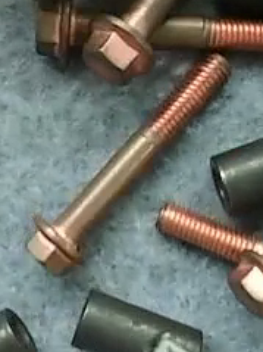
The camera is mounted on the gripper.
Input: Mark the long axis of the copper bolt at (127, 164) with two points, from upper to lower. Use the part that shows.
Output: (223, 57) and (39, 262)
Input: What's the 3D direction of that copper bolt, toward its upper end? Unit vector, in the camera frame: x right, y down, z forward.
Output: x=0.66, y=-0.74, z=0.15
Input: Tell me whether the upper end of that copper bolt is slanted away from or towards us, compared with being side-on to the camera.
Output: Away from us
